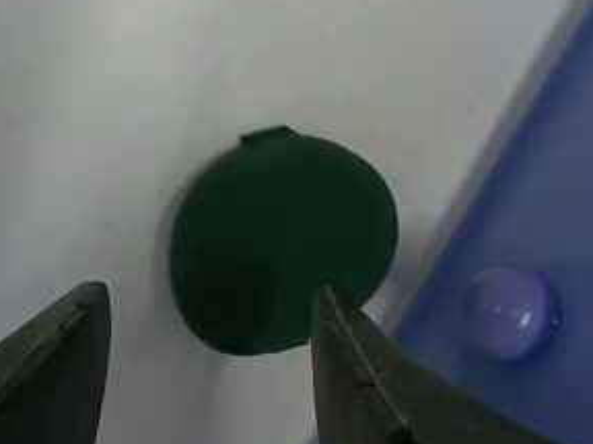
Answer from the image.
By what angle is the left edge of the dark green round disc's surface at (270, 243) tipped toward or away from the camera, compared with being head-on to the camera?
toward by 14°
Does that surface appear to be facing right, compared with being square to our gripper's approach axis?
yes
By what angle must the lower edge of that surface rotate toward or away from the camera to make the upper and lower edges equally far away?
turn it toward the camera by 23°
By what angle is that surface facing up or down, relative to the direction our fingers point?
up by 30°
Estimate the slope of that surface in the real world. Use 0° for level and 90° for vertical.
4°
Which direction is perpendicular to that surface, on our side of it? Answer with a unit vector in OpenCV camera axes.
x=0.25, y=0.35, z=-0.90
